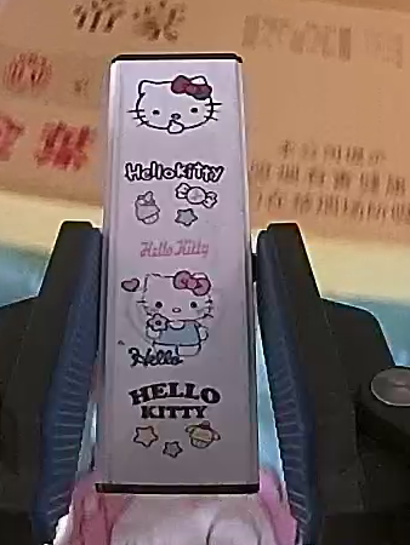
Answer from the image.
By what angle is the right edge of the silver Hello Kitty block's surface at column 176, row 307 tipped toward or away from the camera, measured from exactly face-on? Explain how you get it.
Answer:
Normal (right, down, forward): (0.00, -0.31, -0.95)
Result: Toward the camera by 2°.
